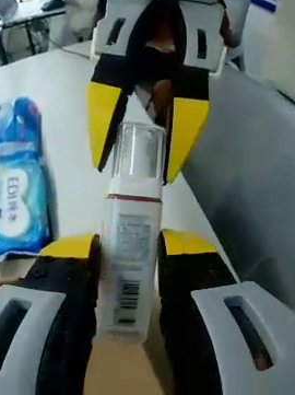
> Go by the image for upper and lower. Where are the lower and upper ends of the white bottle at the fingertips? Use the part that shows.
column 122, row 339 and column 140, row 123
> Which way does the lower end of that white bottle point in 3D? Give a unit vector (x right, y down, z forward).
(-0.06, 0.98, -0.17)
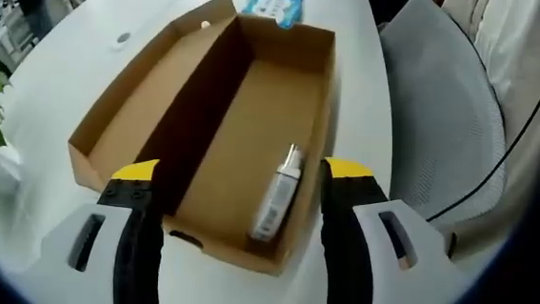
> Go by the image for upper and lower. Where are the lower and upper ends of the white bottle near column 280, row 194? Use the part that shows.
column 258, row 240 and column 299, row 146
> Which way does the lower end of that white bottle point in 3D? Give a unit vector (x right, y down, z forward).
(-0.36, 0.84, -0.39)
